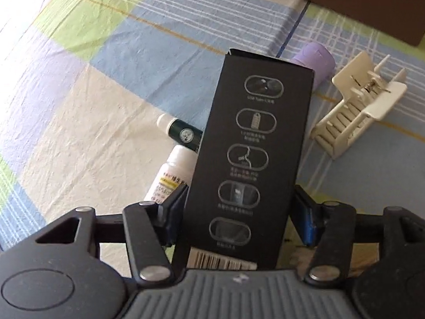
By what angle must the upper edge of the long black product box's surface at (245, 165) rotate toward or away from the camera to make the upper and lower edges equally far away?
turn it 5 degrees toward the camera
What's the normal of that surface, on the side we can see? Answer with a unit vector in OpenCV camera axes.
[-0.16, -0.11, -0.98]
